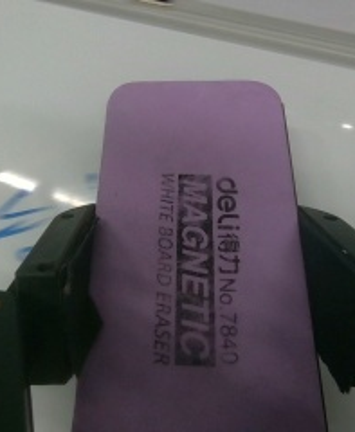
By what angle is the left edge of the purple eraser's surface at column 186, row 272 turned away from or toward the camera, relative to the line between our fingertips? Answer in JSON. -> {"direction": "away", "degrees": 3}
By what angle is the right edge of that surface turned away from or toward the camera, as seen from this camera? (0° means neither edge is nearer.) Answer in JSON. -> {"direction": "away", "degrees": 2}
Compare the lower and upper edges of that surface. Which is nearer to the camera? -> Lower
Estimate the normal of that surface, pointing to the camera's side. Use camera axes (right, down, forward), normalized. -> (0.01, -0.35, -0.94)
